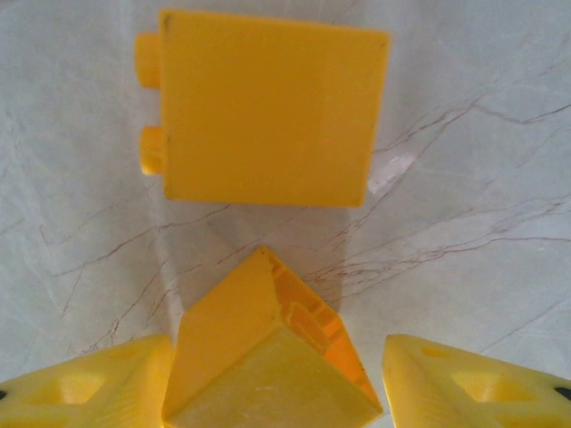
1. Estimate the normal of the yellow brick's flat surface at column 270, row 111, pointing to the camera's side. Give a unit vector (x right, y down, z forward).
(0.14, 0.32, -0.94)
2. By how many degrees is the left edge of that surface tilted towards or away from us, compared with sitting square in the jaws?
Towards us by 6 degrees
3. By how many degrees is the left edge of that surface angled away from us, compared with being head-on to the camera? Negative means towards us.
-6
